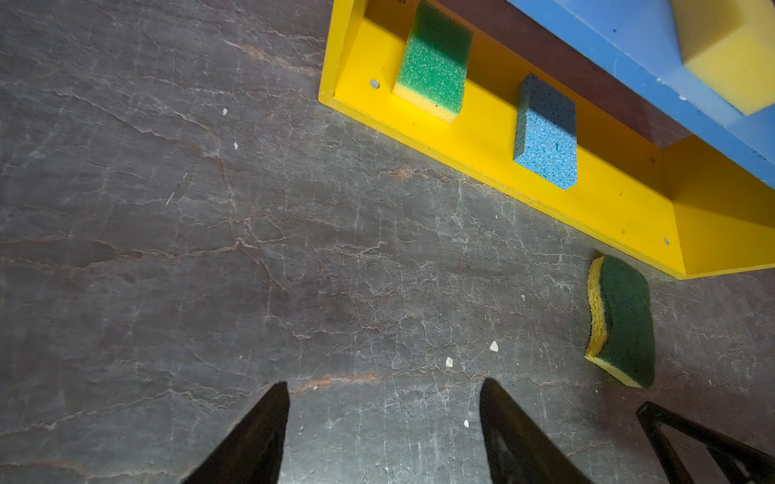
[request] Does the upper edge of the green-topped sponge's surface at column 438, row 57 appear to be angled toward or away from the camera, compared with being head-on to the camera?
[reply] away
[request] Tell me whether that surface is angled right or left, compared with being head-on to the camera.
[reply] right
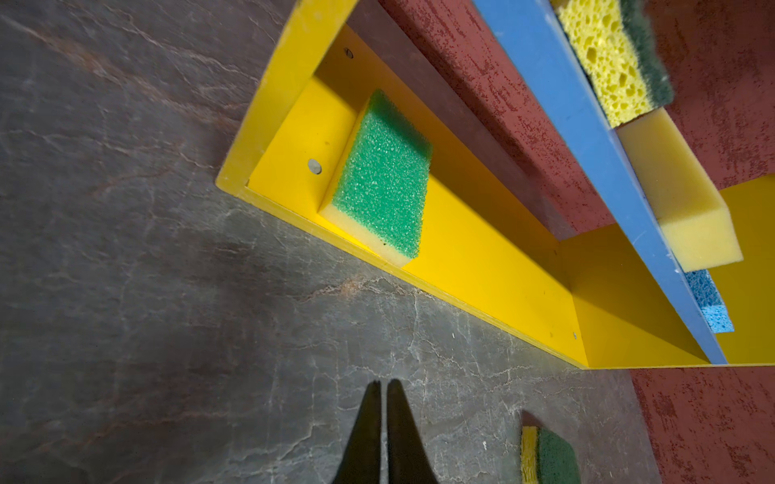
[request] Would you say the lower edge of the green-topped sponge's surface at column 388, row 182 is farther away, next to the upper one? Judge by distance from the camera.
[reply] no
